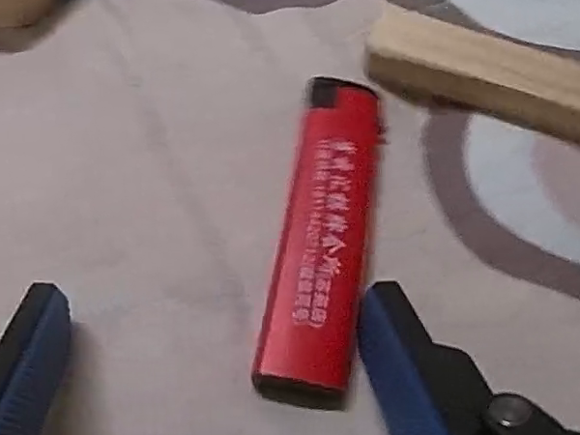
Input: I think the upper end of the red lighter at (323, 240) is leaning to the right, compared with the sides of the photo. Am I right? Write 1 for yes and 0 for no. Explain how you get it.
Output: Ends: upper (347, 80); lower (292, 399)
Result: 1
